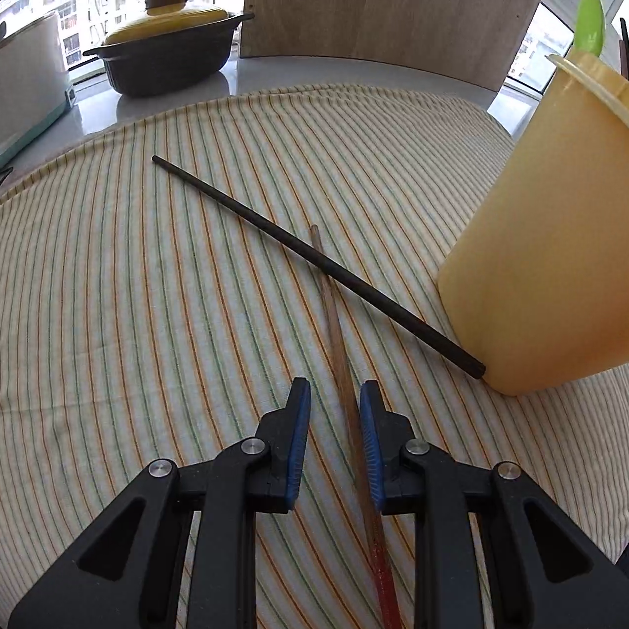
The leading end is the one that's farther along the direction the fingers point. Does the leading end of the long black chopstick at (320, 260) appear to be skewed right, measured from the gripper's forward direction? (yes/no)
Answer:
No
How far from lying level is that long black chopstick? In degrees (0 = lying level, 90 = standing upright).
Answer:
2 degrees
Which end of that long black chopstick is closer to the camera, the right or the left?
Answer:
The right end
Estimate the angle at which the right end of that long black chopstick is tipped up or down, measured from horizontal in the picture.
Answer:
Down by 33 degrees
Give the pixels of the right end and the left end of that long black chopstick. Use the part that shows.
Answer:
(483, 374) and (152, 157)
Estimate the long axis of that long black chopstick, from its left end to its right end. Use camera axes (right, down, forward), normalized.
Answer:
x=0.80, y=0.57, z=-0.19
